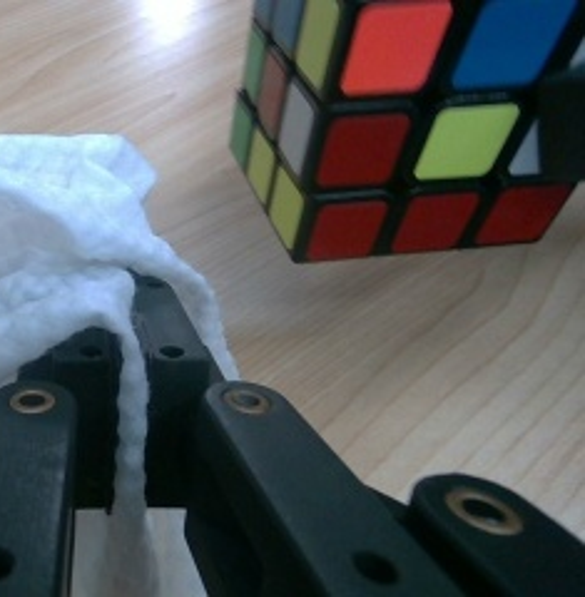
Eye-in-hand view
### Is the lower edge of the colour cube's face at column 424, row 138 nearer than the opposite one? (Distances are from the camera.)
no

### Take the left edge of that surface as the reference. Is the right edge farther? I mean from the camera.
yes

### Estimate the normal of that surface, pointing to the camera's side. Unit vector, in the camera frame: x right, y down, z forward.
(0.29, 0.69, -0.67)

